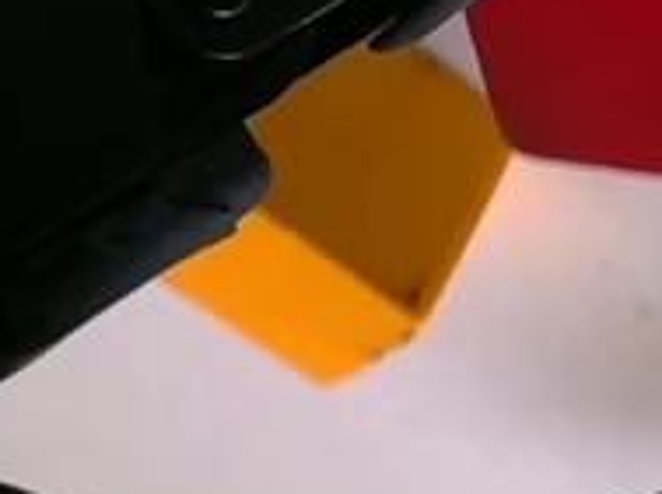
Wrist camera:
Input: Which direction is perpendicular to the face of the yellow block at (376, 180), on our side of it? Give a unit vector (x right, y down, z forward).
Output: (0.34, -0.37, -0.86)
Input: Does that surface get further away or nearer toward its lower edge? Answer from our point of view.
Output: Nearer
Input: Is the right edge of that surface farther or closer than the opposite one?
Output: Farther
